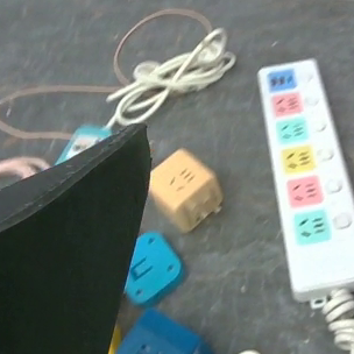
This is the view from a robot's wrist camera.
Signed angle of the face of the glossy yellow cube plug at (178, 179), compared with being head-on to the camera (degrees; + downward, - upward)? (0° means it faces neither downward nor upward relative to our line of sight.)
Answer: -33
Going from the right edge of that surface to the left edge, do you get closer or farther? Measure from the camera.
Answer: farther
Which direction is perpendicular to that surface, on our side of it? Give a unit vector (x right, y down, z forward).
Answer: x=-0.27, y=-0.53, z=-0.80
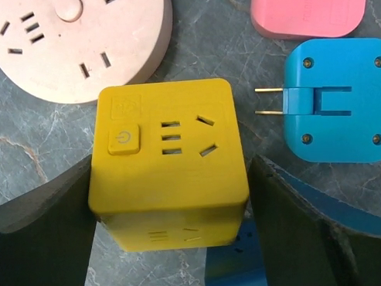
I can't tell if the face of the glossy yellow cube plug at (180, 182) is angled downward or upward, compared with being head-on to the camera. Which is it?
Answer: up
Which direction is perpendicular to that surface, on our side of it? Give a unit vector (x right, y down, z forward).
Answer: x=-0.04, y=-0.39, z=-0.92
